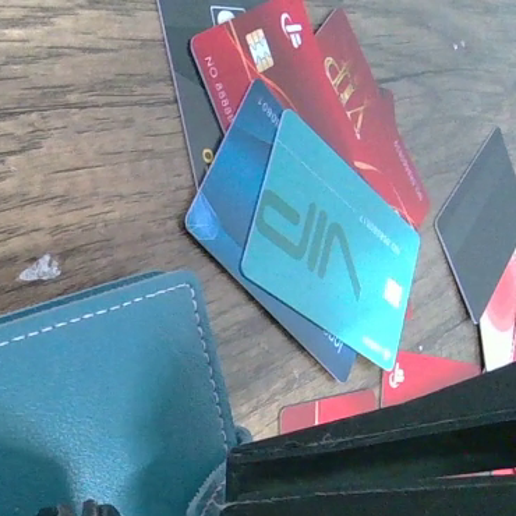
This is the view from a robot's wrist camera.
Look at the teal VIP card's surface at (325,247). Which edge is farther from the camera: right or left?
Right
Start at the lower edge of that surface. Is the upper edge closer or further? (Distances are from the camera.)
Further
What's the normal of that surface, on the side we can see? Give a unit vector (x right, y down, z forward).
x=0.77, y=-0.11, z=-0.63
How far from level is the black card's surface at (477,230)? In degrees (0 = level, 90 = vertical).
1 degree
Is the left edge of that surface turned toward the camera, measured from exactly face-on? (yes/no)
Yes
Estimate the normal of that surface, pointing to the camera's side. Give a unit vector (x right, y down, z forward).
x=0.78, y=-0.13, z=-0.62
